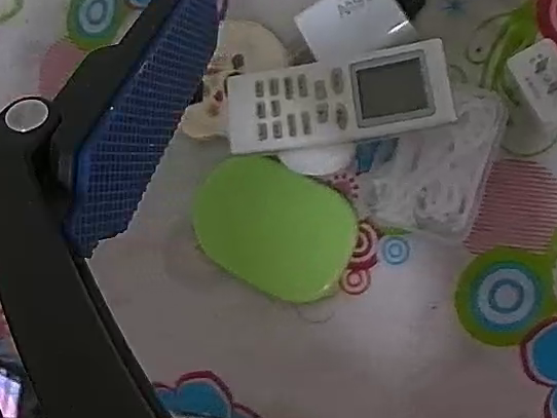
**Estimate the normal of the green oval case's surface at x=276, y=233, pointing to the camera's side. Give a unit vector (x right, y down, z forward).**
(-0.31, -0.07, -0.95)

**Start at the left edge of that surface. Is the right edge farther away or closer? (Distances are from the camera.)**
closer

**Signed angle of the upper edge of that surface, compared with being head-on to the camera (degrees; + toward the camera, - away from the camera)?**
-2

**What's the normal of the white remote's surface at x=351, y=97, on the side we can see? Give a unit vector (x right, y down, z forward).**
(-0.42, -0.01, -0.91)

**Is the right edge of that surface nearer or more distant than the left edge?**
nearer

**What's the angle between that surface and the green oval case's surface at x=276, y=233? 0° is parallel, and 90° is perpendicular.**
8 deg

